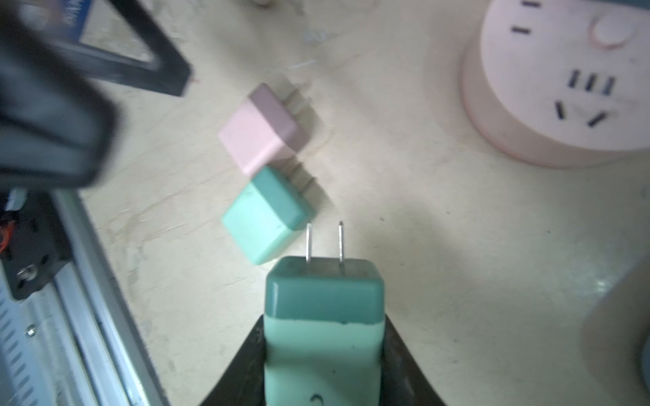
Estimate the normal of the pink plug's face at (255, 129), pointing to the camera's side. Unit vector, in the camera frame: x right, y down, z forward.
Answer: [-0.26, -0.05, -0.96]
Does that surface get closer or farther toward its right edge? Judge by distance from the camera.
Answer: closer
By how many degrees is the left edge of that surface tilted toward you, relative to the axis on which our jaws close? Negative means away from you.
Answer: -16
